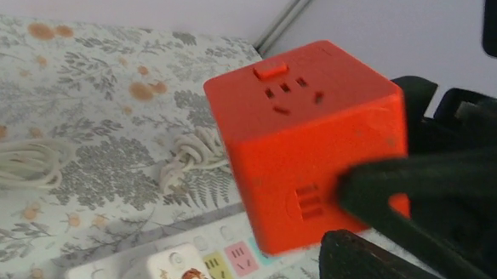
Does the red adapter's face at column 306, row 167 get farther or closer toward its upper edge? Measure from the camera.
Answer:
Closer.
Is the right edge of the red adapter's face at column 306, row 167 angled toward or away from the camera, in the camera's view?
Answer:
Away.
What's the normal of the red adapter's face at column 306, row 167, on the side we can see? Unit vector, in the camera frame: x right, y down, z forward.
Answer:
[0.19, 0.49, -0.85]
